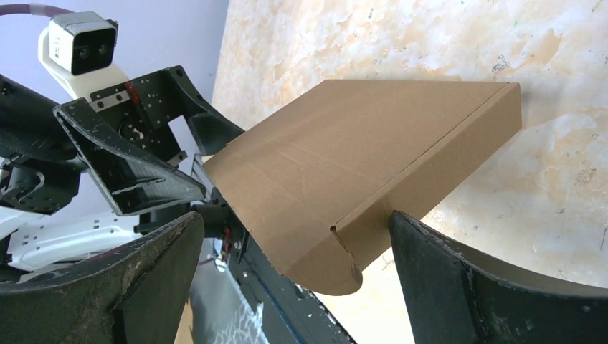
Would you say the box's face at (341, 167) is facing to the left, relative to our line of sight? Yes.
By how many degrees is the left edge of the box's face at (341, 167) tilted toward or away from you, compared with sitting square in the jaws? 25 degrees away.
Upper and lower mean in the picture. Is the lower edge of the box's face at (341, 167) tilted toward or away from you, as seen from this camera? Toward.
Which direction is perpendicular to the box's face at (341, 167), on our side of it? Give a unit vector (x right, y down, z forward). [-0.41, -0.78, -0.48]
